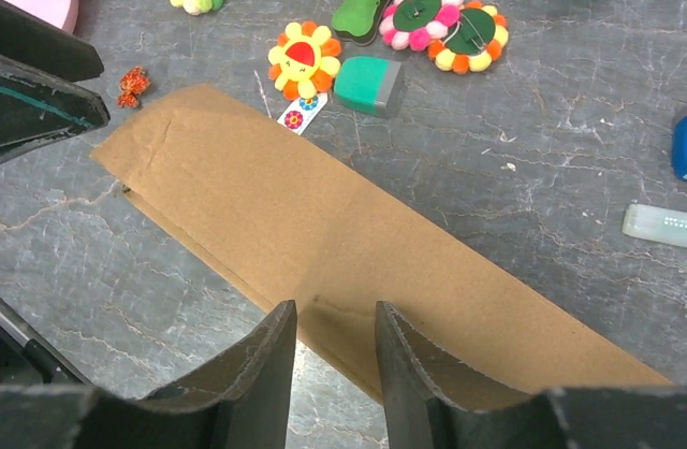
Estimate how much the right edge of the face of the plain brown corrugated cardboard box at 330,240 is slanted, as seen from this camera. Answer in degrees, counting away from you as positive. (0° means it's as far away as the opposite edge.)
-8

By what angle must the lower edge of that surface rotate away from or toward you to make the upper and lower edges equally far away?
turn it 13° away from me

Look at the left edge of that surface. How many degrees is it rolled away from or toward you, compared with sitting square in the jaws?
6° away

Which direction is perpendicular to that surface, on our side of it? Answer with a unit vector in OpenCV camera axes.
x=-0.10, y=-0.26, z=-0.96

